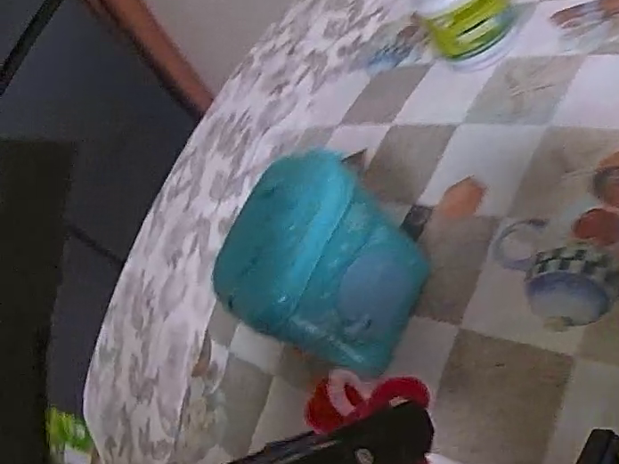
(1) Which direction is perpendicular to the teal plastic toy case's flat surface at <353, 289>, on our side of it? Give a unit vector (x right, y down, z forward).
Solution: x=0.55, y=0.23, z=-0.80
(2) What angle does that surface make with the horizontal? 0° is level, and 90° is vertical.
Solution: 85°.
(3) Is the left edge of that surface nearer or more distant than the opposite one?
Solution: Nearer.
